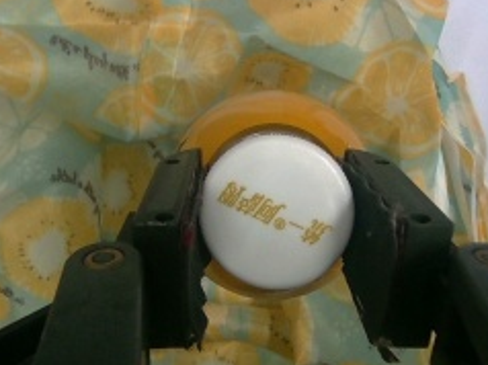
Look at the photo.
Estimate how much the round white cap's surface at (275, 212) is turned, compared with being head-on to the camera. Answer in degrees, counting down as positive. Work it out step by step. Normal (right, down, forward): (-0.06, 0.11, -0.99)
Result: 10
